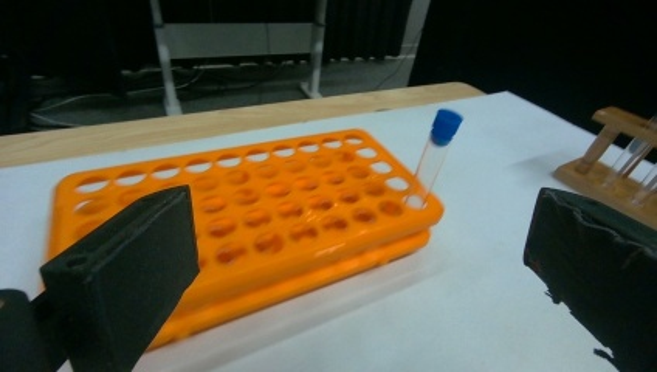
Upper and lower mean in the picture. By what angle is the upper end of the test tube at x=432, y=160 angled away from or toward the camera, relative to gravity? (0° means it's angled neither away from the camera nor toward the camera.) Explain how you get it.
Ends: upper x=449, y=110; lower x=415, y=207
Axis, lower to upper (right, down, forward): x=0.09, y=-0.77, z=-0.64
Up: x=0.12, y=-0.77, z=-0.62
Result: Toward by 1°.
